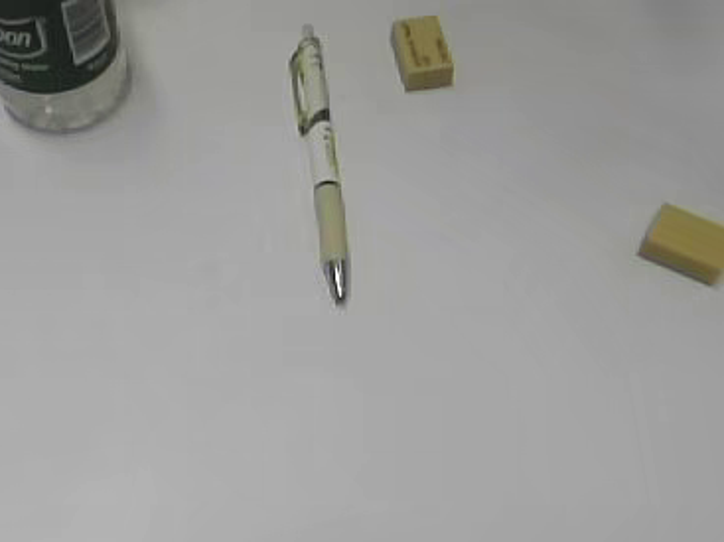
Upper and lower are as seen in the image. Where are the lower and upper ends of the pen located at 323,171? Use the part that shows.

344,303 and 301,27

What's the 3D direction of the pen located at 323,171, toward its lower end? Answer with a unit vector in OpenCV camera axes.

x=0.15, y=0.81, z=-0.57

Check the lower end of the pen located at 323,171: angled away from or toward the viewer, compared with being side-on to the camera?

Toward the viewer

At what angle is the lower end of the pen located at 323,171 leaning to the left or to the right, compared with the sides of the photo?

To the right by 9 degrees

